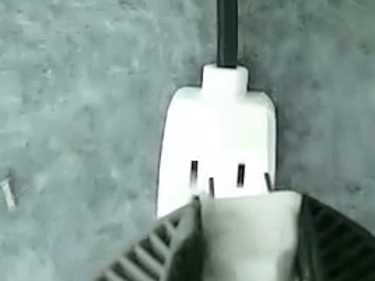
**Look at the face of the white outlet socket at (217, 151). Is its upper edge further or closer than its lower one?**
Closer.

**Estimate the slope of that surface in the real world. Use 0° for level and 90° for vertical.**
6 deg.

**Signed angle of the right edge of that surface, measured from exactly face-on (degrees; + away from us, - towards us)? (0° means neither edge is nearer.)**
-1

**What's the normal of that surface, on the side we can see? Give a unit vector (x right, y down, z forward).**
[-0.07, 0.21, -0.98]

